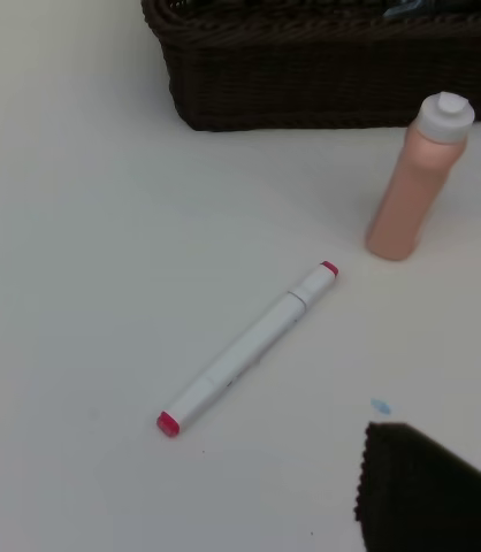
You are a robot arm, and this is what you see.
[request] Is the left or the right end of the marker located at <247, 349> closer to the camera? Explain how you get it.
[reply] Ends: left <162, 430>; right <334, 266>
Axis, right to left (right, down, forward): x=-0.63, y=0.57, z=-0.52
Result: Left.
